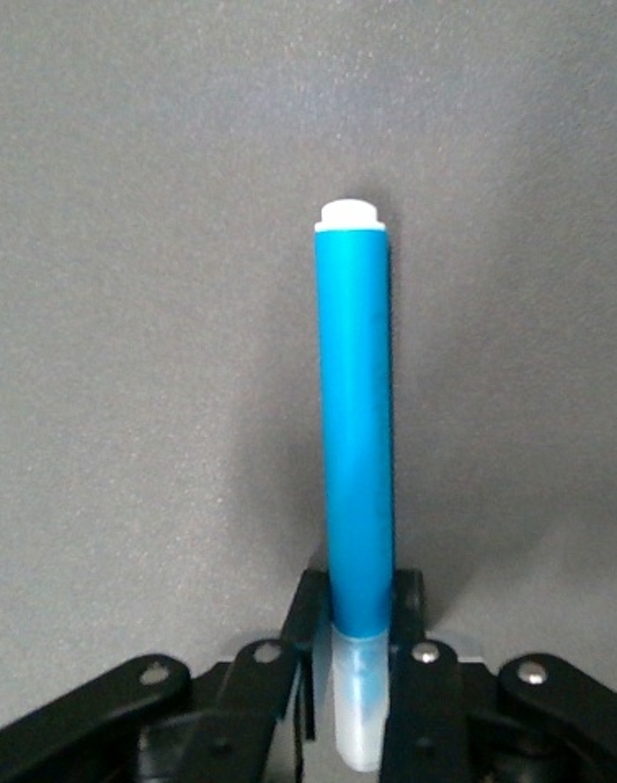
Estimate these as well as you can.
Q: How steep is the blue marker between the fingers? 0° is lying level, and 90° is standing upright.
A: 3 degrees
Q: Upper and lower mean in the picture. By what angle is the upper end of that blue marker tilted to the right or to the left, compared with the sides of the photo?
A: Left by 1 degree
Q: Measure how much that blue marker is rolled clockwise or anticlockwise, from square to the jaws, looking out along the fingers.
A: 0 degrees
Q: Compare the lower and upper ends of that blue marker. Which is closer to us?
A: Upper
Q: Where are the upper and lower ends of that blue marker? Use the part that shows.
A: [353, 199] and [367, 770]
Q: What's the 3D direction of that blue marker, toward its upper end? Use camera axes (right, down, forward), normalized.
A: (-0.04, -0.98, -0.20)
